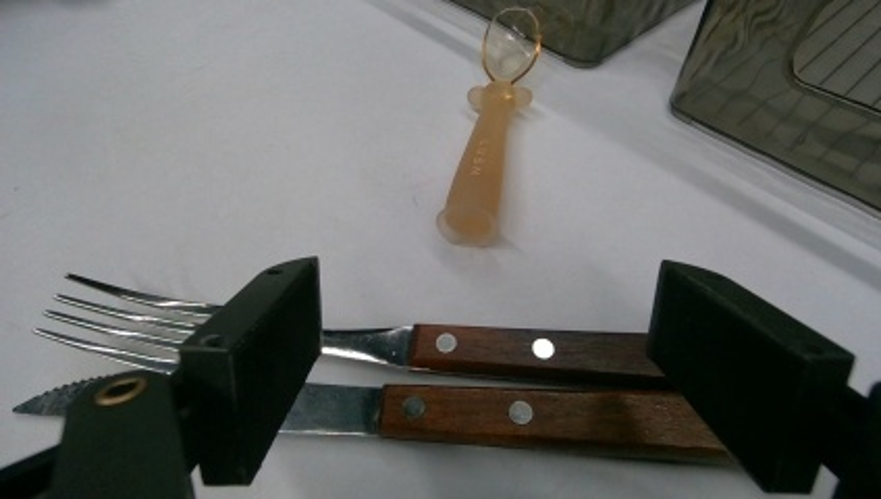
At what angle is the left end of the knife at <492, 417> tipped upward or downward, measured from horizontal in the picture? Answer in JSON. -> {"direction": "up", "degrees": 3}
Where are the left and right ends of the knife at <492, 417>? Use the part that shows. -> <284, 405> and <723, 428>
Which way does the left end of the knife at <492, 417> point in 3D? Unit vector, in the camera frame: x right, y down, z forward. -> x=-0.99, y=-0.01, z=0.12
